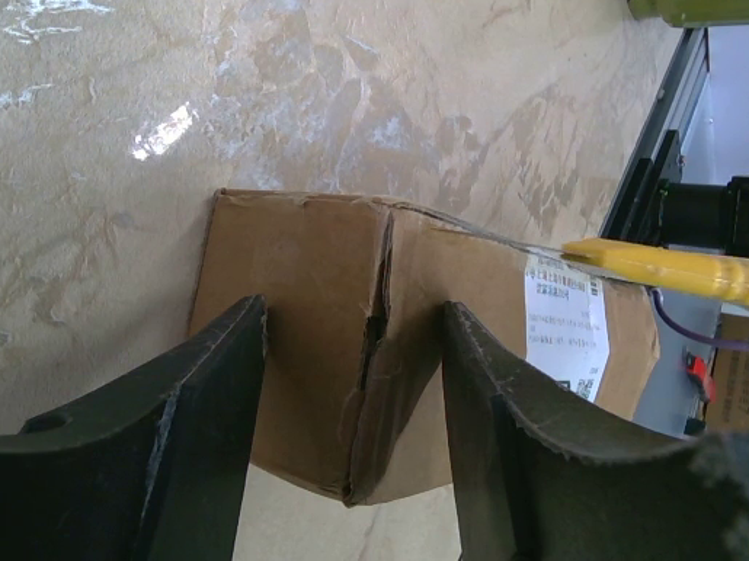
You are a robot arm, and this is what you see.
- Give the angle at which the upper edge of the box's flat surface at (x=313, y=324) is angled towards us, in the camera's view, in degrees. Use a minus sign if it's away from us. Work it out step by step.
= Normal (right, down, forward): (-0.60, -0.08, -0.80)
Result: -2
